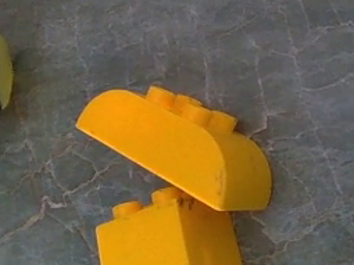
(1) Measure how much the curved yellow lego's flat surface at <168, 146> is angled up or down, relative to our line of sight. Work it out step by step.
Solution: Normal (right, down, forward): (-0.56, -0.13, -0.82)
Result: 8 deg up.
